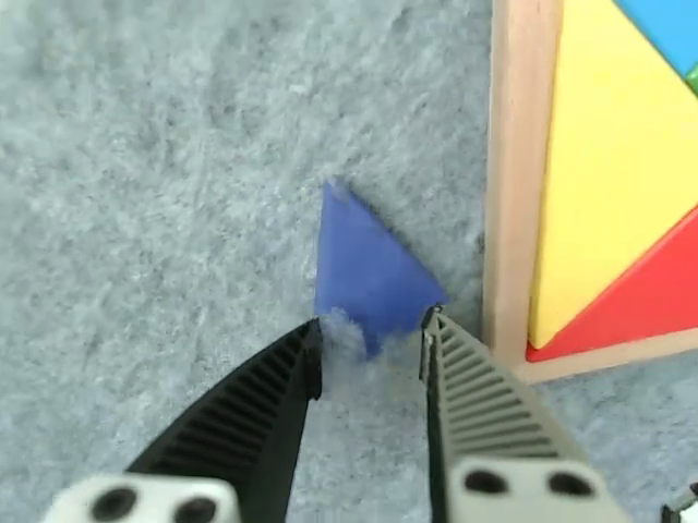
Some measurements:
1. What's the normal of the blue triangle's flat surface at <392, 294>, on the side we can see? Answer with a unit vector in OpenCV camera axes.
(0.14, 0.55, -0.82)
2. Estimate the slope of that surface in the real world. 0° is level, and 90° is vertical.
3 degrees
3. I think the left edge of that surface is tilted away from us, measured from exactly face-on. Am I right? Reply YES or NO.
NO
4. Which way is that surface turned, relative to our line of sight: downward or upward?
down
